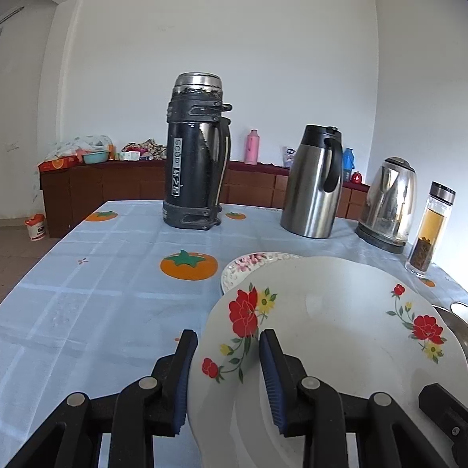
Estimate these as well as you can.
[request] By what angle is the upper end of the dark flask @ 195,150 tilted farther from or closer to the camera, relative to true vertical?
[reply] 1 deg farther
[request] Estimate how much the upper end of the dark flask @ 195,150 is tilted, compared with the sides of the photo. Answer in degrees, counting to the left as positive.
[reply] -2
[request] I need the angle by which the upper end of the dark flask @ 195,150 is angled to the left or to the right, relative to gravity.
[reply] 2 deg left
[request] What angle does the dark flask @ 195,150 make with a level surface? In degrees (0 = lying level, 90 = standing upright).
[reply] 88 deg
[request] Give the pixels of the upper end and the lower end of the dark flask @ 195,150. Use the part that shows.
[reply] 199,72 and 193,229
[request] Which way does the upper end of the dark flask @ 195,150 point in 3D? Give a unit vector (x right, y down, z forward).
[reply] [0.07, -0.93, -0.37]
